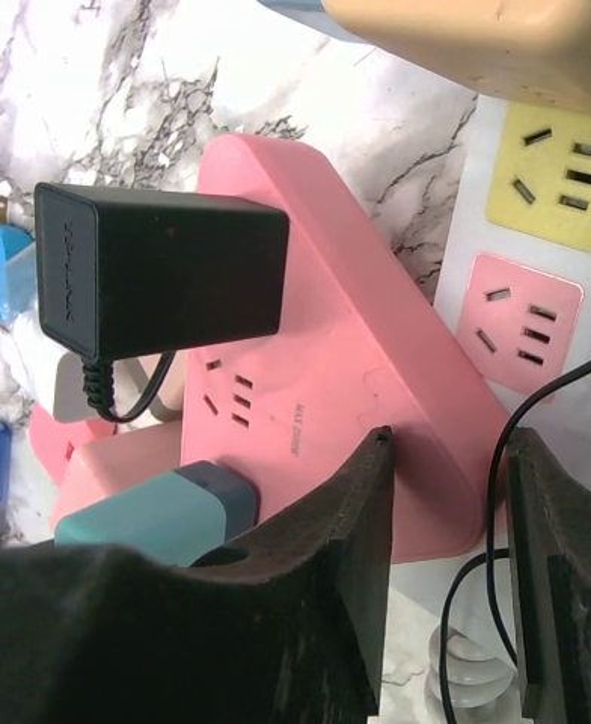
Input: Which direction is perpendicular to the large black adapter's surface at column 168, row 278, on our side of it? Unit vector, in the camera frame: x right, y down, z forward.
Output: x=0.65, y=0.30, z=-0.69
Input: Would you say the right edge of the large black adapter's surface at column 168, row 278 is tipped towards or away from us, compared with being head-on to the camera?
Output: away
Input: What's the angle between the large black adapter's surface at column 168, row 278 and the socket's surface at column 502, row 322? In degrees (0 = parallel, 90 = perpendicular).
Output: 89 degrees
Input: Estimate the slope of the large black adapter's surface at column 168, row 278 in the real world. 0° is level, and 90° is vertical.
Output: 88 degrees
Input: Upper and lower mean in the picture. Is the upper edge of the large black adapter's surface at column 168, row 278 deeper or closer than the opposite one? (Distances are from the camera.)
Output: closer
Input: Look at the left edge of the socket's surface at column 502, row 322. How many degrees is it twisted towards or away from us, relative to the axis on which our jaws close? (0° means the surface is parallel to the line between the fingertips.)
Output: 30 degrees away
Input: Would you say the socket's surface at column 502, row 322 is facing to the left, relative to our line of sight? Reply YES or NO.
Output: YES
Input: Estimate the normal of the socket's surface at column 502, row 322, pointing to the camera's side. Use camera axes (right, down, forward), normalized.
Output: x=-0.74, y=0.17, z=-0.65
